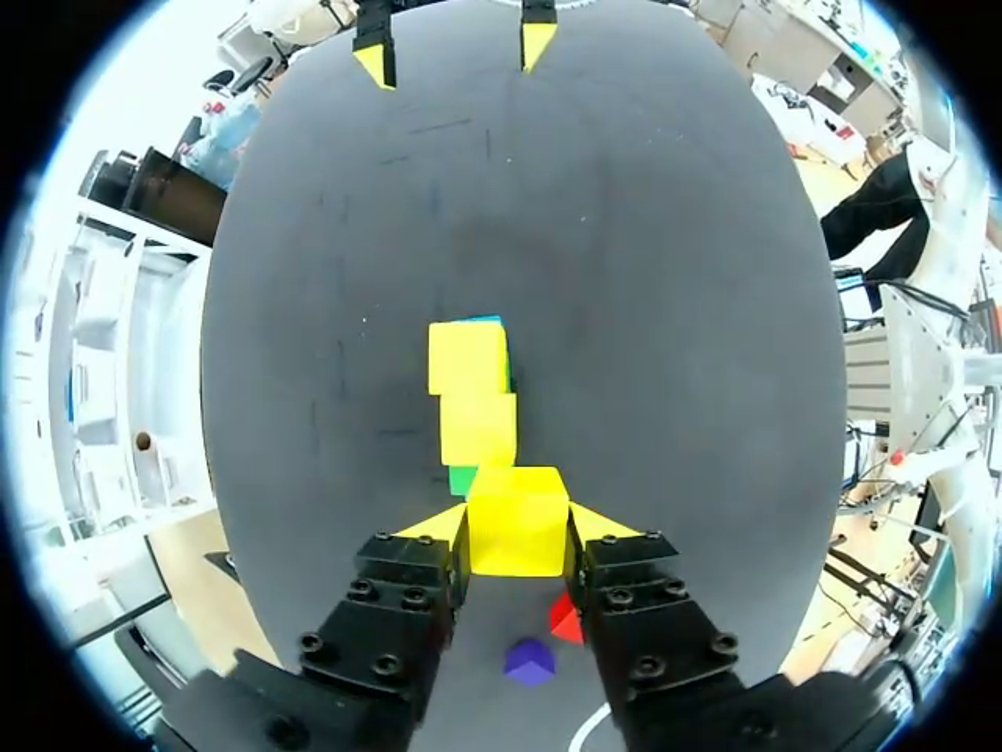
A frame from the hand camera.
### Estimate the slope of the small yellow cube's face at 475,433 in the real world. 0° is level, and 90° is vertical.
1°

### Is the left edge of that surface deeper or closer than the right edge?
Deeper

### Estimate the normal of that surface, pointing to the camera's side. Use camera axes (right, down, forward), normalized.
(-0.08, -0.04, -1.00)

